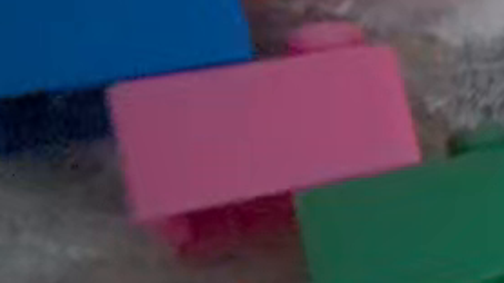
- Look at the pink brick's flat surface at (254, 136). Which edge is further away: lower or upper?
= the upper edge
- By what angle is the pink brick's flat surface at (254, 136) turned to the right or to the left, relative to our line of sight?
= to the left by 5 degrees
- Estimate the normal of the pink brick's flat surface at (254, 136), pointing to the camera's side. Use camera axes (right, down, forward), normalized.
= (-0.08, -0.23, -0.97)
